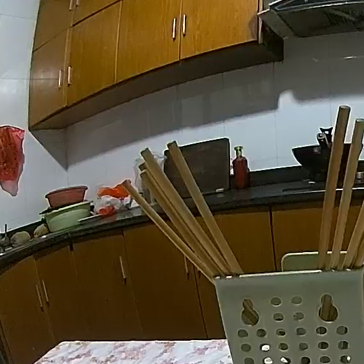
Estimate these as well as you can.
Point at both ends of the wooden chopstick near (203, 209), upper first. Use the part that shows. (170, 142) and (239, 275)
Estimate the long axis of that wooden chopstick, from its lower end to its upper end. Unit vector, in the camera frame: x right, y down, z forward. x=-0.48, y=-0.87, z=-0.14
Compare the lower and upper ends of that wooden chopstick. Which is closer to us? The upper end
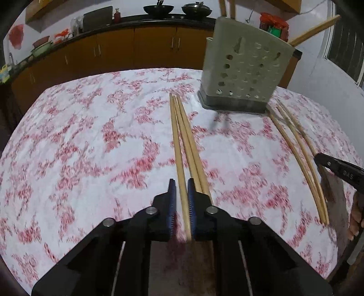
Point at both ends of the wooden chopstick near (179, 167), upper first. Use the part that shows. (170, 93) and (189, 241)
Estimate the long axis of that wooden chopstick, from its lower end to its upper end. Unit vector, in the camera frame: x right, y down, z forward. x=-0.12, y=-0.79, z=0.60
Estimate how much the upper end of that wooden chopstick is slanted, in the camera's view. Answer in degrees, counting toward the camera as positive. -40
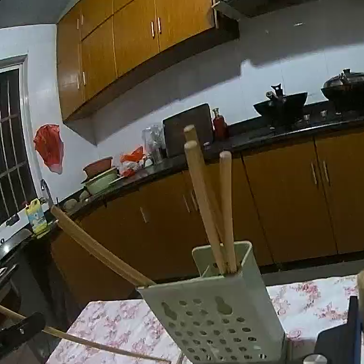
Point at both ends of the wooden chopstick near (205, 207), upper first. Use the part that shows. (192, 140) and (223, 273)
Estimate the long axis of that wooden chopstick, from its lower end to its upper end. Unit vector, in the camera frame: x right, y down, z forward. x=-0.22, y=-0.75, z=-0.62
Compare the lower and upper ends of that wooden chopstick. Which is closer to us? The upper end
